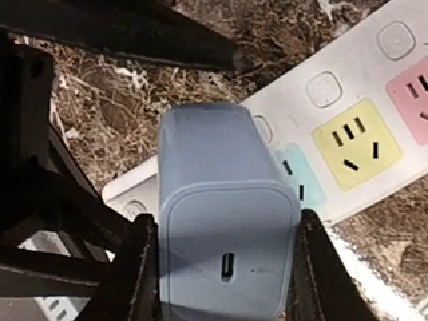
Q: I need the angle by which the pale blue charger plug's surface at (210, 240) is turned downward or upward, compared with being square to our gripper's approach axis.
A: 19° upward
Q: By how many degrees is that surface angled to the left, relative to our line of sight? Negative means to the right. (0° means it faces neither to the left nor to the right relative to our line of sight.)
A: -6
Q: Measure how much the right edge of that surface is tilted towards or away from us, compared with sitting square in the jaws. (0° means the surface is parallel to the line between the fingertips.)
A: 7° away from us
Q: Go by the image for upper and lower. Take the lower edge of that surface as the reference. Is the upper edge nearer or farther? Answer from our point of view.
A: nearer
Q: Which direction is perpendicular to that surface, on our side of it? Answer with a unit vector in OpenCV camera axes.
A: (0.09, 0.44, -0.89)
